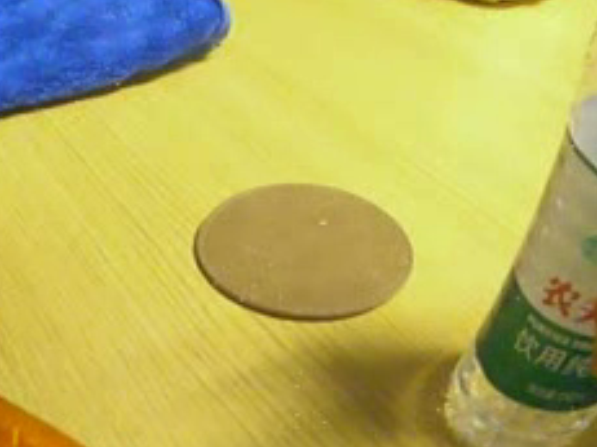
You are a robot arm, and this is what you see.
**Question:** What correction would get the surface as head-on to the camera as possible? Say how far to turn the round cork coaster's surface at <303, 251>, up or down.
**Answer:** Turn it down by 49 degrees

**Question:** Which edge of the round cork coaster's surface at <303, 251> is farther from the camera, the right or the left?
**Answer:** The right edge

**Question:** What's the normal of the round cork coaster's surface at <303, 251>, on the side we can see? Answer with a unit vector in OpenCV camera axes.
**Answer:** x=0.19, y=-0.77, z=-0.61

